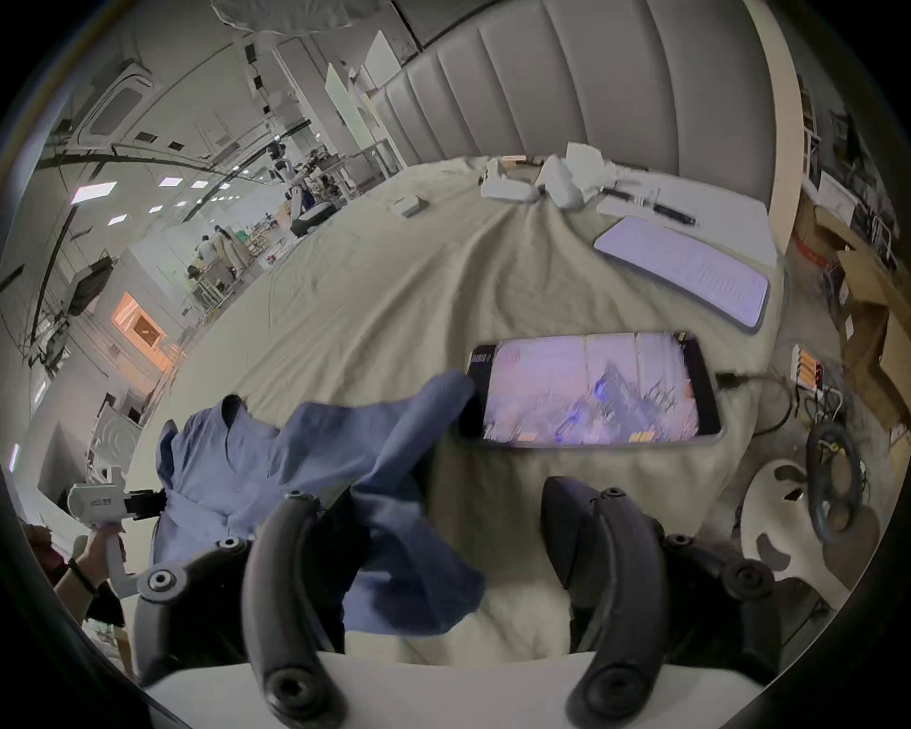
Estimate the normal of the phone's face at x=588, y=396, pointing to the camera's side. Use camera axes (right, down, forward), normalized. x=-0.36, y=-0.55, z=-0.75
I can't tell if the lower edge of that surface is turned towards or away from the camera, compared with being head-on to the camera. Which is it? Towards.
